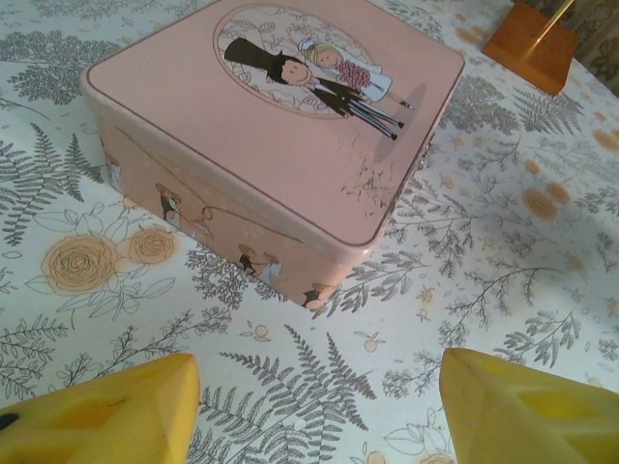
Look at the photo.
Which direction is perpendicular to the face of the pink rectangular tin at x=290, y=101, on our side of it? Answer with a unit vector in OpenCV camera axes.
(0.27, -0.51, -0.81)
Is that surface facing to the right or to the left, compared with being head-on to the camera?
To the right
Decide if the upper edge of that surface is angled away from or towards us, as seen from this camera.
Away from us
